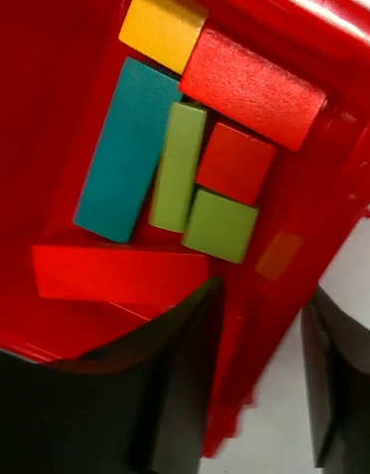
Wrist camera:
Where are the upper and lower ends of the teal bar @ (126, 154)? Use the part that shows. (154, 68) and (100, 237)
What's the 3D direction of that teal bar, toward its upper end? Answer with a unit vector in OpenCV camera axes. x=0.33, y=-0.88, z=-0.35
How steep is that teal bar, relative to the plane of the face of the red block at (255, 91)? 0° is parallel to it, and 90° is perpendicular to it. 2°
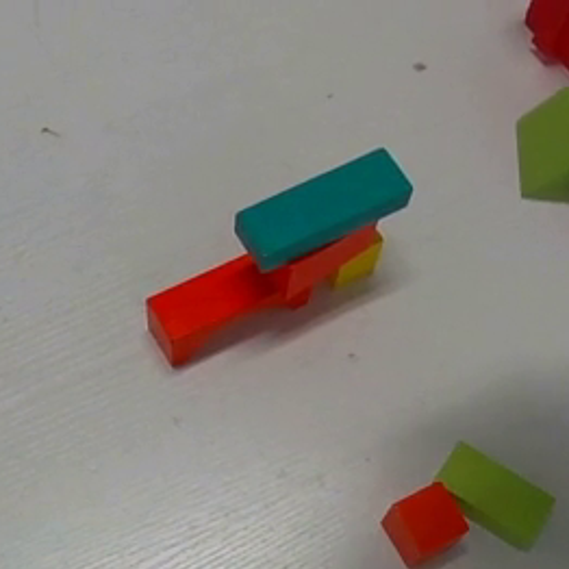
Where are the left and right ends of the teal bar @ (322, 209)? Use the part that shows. (242, 247) and (406, 170)
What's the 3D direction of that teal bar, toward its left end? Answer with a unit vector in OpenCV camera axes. x=-0.85, y=0.39, z=-0.36
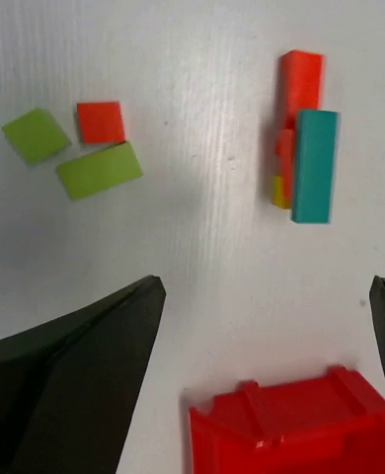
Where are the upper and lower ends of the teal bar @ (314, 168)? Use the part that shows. (318, 110) and (310, 224)
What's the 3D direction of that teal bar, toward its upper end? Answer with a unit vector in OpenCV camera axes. x=0.01, y=-0.98, z=-0.19
